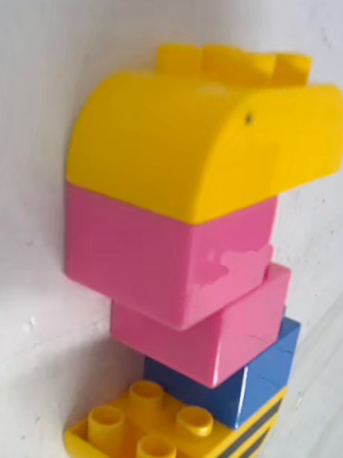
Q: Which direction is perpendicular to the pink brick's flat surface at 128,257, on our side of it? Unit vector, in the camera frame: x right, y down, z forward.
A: x=-0.51, y=0.23, z=-0.83
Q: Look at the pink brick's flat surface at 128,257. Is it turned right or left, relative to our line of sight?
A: Left.
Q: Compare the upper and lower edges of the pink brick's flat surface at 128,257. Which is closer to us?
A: Upper.
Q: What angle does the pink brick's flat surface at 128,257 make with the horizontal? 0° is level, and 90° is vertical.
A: 85°.
